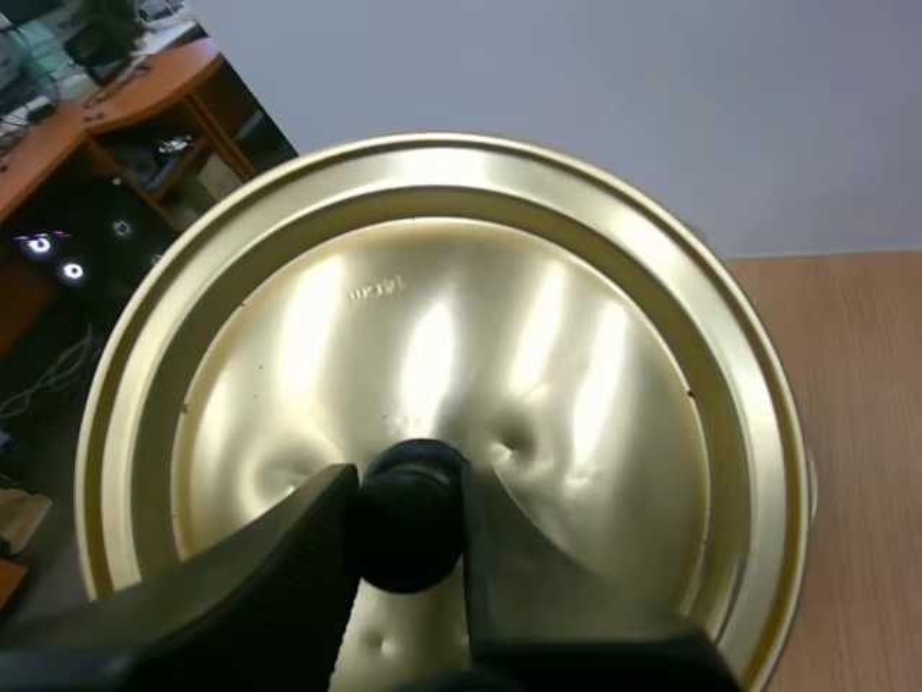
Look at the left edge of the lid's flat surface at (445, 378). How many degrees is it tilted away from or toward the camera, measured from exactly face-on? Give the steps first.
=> Normal (right, down, forward): x=-0.10, y=-0.08, z=-0.99
Result: away by 8°
